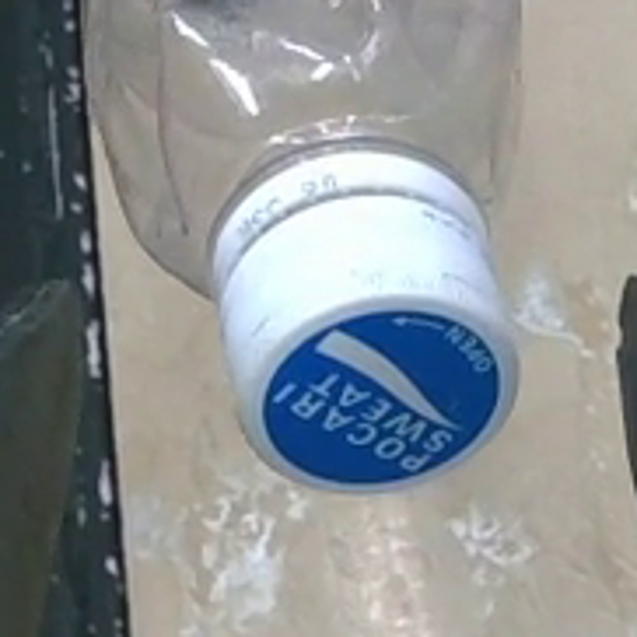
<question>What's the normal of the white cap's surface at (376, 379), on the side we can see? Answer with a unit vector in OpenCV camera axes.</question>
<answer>(0.11, 0.64, -0.76)</answer>
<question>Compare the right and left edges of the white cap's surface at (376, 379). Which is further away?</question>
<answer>The right edge.</answer>
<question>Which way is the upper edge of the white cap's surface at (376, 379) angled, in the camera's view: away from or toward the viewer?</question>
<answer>Toward the viewer.</answer>
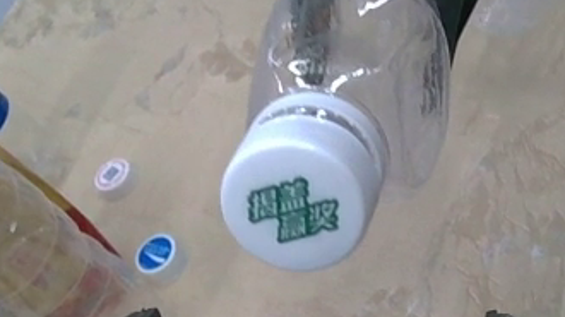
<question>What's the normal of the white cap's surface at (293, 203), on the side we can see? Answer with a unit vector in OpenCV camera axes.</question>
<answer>(-0.20, 0.42, -0.88)</answer>
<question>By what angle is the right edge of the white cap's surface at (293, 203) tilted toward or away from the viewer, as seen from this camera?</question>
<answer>12 degrees toward the viewer.</answer>
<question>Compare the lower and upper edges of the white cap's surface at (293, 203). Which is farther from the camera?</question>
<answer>The lower edge.</answer>
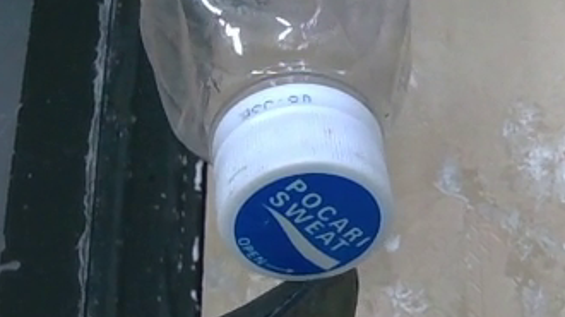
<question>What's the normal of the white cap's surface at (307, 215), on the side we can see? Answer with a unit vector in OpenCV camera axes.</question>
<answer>(0.05, 0.61, -0.79)</answer>
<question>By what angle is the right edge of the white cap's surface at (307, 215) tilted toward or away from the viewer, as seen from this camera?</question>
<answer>7 degrees away from the viewer.</answer>
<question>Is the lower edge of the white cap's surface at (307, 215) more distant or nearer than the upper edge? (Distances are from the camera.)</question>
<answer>More distant.</answer>
